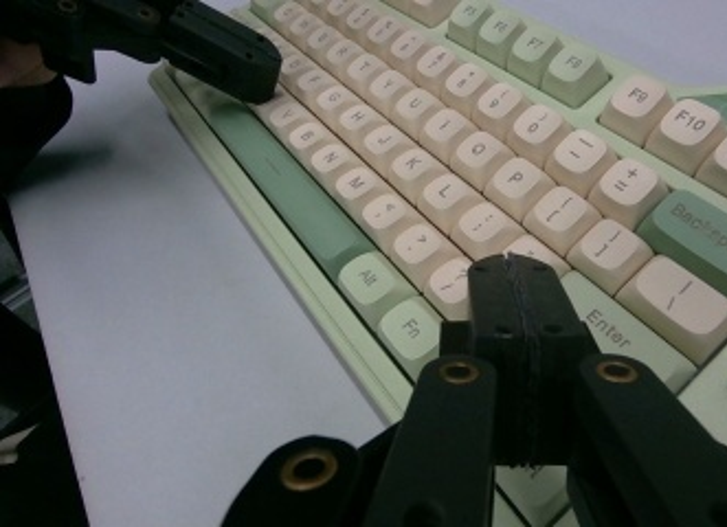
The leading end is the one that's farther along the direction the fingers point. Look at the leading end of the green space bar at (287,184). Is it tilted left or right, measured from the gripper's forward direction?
left

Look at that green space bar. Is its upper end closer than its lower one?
no

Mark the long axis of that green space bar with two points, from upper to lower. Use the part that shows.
(208,92) and (355,265)

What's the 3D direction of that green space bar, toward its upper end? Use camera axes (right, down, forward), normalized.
(-0.50, -0.59, 0.63)

